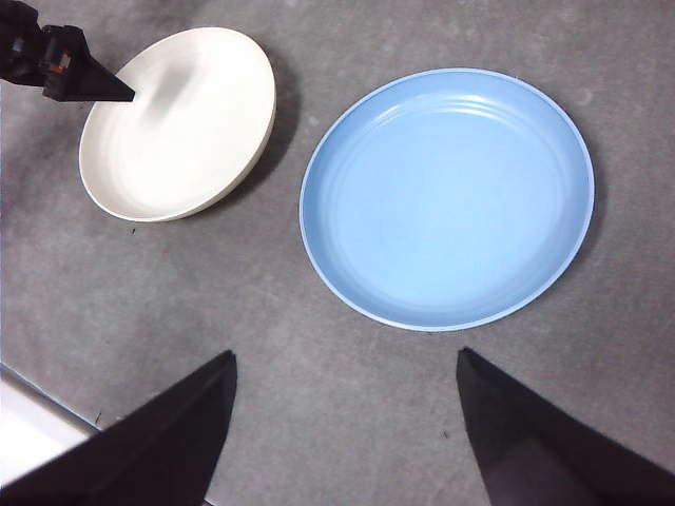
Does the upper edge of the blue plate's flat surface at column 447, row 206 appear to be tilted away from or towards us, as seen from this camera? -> Away.
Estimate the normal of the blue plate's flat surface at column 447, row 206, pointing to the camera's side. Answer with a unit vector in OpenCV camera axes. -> (-0.30, -0.34, -0.89)
